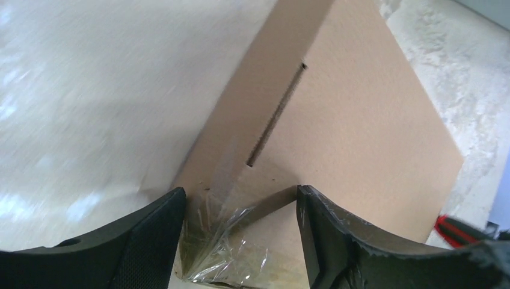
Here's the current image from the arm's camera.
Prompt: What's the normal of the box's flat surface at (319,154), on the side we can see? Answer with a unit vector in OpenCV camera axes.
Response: x=0.53, y=0.18, z=-0.83

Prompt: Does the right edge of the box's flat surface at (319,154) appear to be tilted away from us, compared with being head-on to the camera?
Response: yes

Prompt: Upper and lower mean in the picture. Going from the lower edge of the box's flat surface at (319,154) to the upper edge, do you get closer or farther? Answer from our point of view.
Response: closer

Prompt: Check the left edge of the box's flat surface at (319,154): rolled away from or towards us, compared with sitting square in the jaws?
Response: towards

